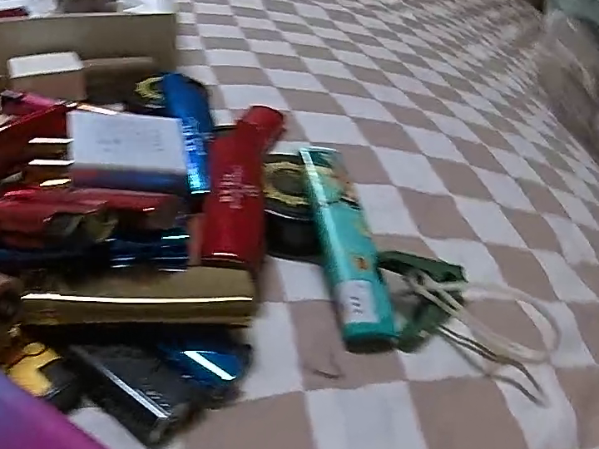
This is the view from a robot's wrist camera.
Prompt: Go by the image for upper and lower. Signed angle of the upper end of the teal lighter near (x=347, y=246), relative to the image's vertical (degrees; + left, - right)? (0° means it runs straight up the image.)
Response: 15

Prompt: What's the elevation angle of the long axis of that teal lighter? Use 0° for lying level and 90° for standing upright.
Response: 20 deg

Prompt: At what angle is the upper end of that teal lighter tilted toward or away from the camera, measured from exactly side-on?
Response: Away by 31 deg

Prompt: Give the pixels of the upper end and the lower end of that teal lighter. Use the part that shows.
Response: (x=316, y=144) and (x=370, y=350)

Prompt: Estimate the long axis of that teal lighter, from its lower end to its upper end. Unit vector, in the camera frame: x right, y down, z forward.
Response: x=-0.18, y=-0.82, z=0.55

